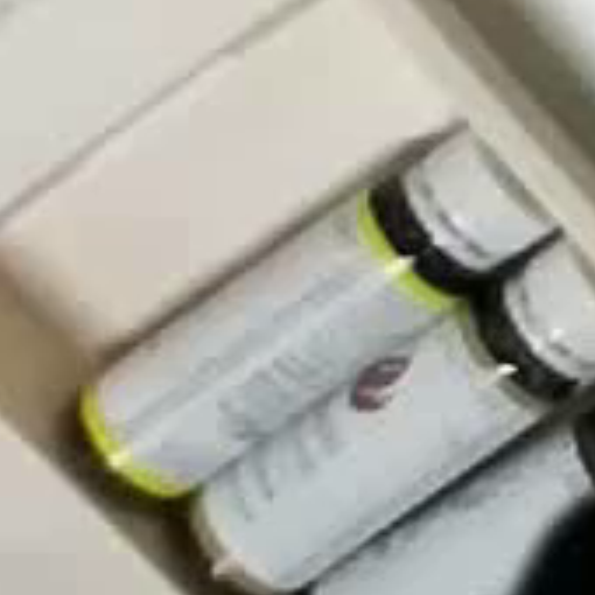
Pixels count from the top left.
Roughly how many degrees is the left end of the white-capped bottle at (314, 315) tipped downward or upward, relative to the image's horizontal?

35° down.

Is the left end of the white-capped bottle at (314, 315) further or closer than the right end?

Further.

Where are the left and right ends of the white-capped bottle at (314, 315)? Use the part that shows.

(105, 464) and (508, 176)

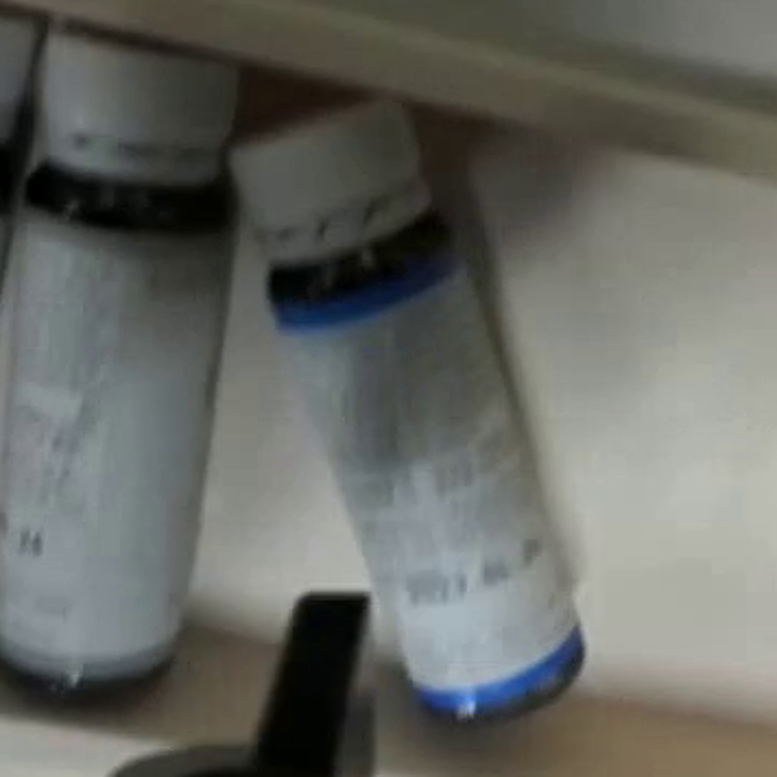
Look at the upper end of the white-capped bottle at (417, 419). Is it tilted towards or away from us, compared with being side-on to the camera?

Towards.

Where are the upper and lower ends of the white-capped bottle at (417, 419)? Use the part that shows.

(312, 120) and (520, 713)

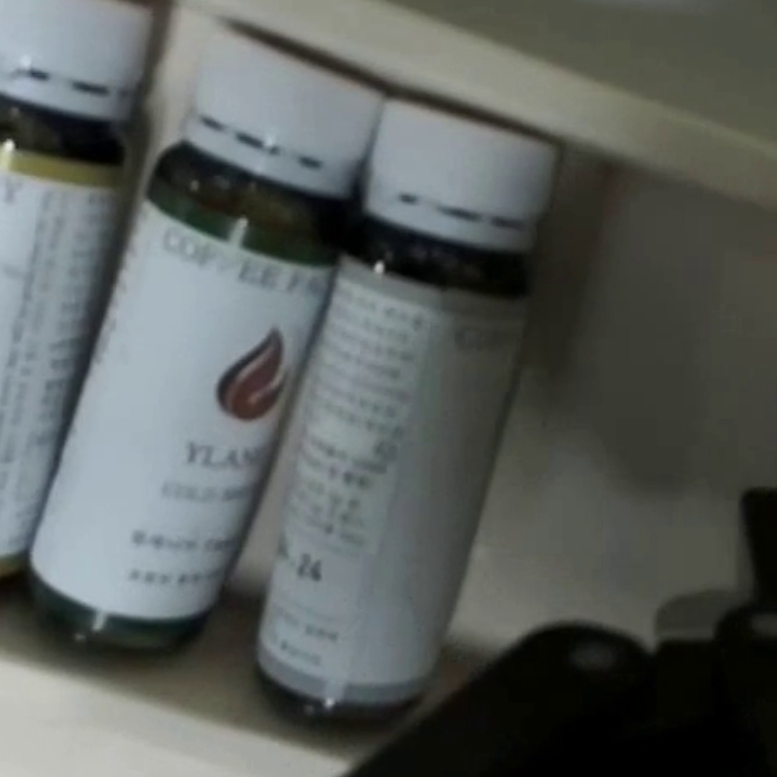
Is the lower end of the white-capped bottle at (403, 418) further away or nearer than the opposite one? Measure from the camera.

Further away.

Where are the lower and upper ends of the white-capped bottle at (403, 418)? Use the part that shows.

(330, 721) and (475, 119)

